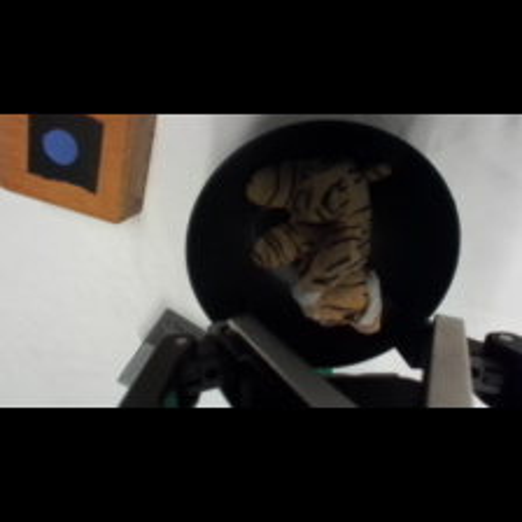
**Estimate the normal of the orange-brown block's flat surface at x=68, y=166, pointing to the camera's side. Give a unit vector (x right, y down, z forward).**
(-0.06, 0.39, -0.92)

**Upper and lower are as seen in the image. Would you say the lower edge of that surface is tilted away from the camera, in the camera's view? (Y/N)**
Y

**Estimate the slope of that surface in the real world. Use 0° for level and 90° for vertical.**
1 degree

